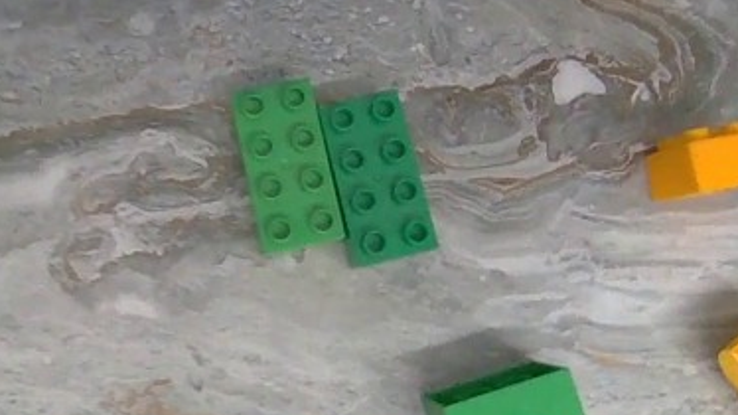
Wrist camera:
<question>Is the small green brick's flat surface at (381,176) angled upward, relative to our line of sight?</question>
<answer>Yes.</answer>
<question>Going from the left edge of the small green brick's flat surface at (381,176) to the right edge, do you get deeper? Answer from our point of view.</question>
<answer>Yes.</answer>
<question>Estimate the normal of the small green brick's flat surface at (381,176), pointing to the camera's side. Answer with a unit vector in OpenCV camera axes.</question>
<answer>x=0.17, y=-0.12, z=-0.98</answer>
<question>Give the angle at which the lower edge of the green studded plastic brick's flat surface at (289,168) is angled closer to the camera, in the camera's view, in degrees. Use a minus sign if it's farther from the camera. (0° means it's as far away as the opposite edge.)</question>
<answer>8</answer>
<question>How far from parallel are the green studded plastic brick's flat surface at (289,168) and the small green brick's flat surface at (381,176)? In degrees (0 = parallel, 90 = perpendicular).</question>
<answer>2°.</answer>
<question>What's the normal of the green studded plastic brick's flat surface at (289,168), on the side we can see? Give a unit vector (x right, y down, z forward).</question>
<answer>x=0.16, y=-0.09, z=-0.98</answer>
